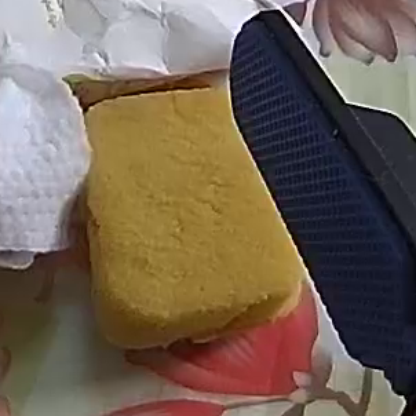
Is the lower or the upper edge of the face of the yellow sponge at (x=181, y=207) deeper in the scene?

The upper edge

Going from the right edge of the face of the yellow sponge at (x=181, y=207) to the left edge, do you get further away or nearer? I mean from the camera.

Nearer

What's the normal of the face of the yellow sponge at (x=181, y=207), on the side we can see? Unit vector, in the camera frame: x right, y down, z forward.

(0.17, -0.53, -0.83)

